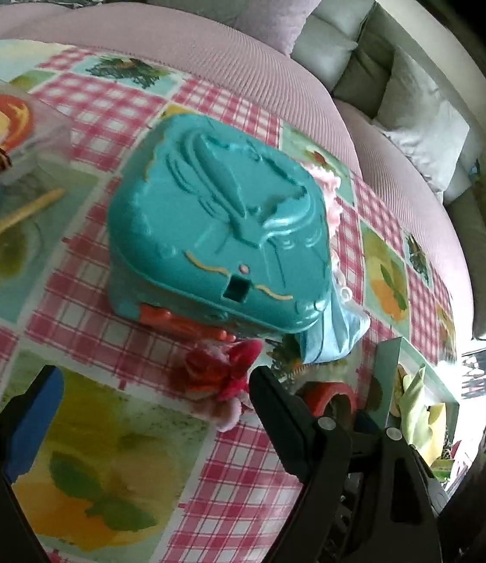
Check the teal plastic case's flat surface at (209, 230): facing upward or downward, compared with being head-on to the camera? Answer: upward
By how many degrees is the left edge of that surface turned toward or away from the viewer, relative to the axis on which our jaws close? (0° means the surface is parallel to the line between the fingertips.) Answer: 9 deg toward the viewer
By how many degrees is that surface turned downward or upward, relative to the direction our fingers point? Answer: 28 deg upward
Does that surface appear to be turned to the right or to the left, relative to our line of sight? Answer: to the right
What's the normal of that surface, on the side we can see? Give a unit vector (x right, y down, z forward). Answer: x=0.48, y=-0.28, z=-0.83
